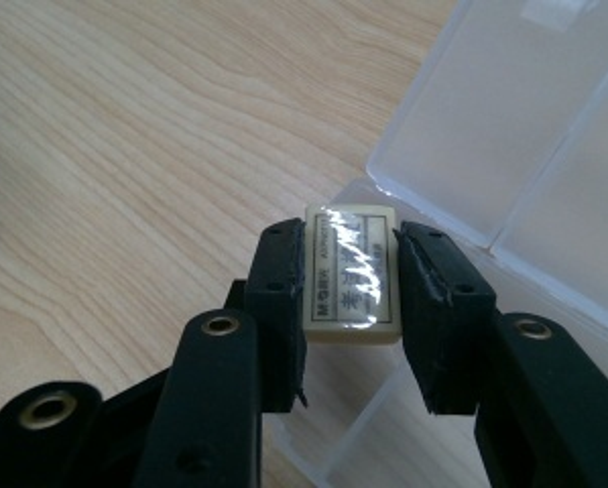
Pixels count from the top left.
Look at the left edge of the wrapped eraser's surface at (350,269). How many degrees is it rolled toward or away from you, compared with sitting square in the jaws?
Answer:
2 degrees toward
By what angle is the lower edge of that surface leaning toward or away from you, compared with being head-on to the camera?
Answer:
24 degrees toward
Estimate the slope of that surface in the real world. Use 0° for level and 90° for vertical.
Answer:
5 degrees
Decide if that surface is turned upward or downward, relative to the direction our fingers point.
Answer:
up
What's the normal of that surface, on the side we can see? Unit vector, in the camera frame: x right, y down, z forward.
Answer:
[0.03, -0.46, -0.89]
